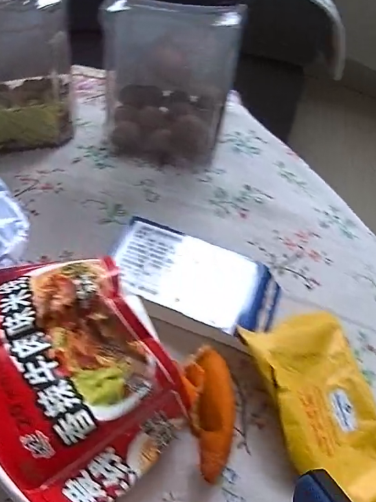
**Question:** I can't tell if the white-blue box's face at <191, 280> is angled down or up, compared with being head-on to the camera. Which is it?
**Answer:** up

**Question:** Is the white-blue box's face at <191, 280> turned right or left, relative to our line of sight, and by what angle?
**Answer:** 10 degrees right

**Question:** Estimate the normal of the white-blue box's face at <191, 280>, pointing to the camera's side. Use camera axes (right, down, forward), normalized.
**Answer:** x=0.13, y=-0.63, z=-0.76

